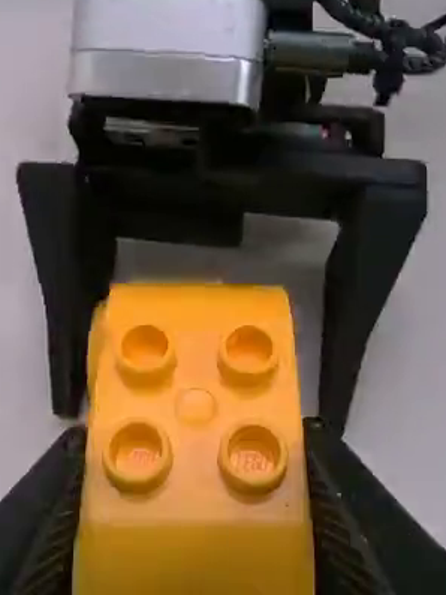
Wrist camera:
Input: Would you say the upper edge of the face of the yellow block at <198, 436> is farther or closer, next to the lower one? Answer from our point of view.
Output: Farther
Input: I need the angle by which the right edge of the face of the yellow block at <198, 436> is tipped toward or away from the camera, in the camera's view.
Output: 0 degrees
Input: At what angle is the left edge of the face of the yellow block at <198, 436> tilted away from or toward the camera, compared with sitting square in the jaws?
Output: 0 degrees
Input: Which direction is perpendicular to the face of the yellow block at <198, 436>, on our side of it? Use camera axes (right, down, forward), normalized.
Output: [0.04, -0.54, -0.84]
